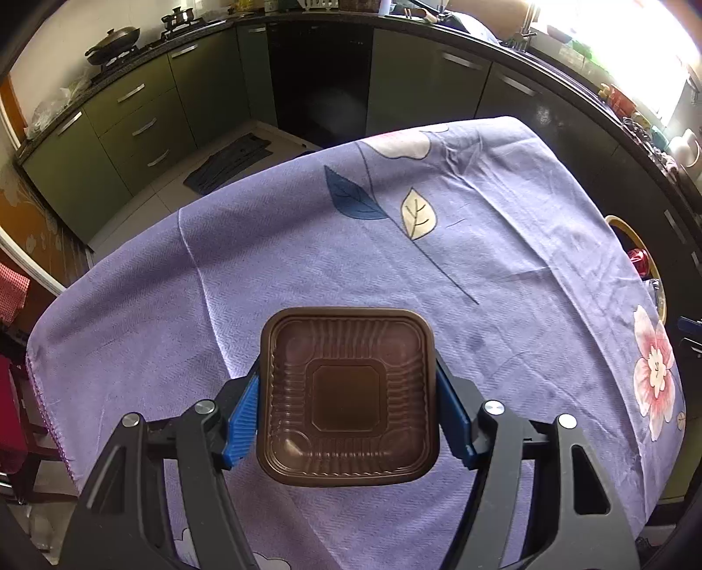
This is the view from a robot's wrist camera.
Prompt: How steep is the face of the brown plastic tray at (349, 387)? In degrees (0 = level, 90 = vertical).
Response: 6 degrees

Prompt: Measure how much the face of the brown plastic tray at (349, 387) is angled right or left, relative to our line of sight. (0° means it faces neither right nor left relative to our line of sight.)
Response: 2 degrees right

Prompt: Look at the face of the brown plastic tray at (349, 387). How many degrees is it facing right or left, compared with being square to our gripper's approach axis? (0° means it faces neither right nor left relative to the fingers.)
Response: 1 degree right

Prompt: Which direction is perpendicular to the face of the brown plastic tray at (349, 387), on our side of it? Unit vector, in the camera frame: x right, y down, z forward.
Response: x=0.03, y=-0.36, z=-0.93

